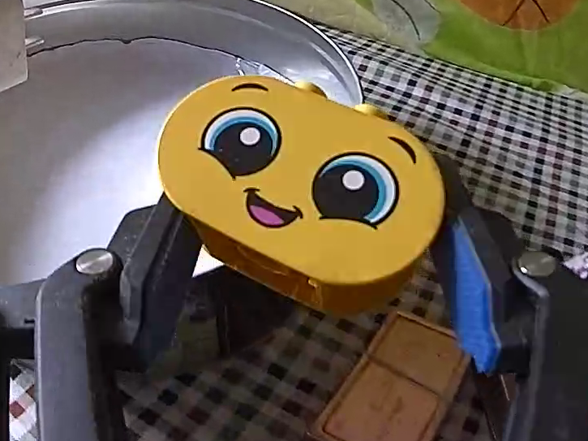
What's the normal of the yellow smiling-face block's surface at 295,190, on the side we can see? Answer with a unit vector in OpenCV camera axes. x=-0.06, y=-0.37, z=-0.93
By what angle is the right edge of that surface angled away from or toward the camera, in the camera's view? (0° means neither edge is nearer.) toward by 3°
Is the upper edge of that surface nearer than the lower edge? no
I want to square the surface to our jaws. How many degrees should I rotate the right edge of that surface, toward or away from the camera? turn it away from the camera by 2°
